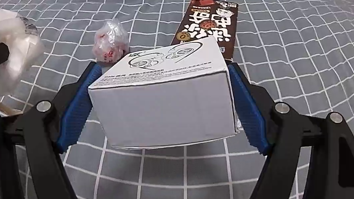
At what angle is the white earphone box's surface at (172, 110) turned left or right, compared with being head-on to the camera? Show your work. Normal (right, down, forward): [-0.10, 0.23, -0.97]
Result: 7° left
